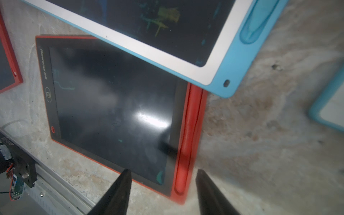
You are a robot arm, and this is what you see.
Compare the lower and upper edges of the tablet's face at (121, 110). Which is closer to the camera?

the upper edge

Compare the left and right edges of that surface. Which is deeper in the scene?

the left edge

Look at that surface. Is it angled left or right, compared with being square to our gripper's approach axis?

left

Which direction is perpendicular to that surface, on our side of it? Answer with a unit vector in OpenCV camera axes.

(-0.32, 0.25, -0.91)

